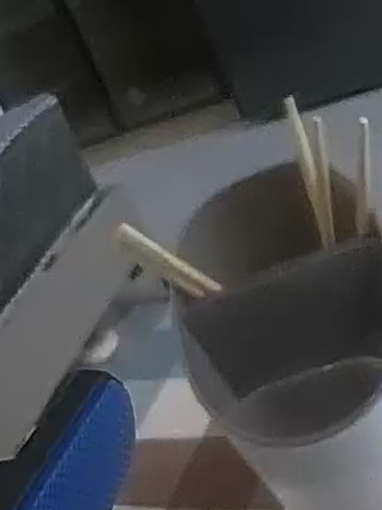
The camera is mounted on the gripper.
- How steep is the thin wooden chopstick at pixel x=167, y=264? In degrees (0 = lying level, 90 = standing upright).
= 62°.
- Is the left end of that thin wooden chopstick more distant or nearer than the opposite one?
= Nearer.
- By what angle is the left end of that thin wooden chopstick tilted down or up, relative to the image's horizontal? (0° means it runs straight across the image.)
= 33° up.
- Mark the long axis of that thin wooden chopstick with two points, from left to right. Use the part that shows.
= x=116, y=230 and x=217, y=296
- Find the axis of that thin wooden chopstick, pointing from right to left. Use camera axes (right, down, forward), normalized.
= [-0.81, -0.52, -0.26]
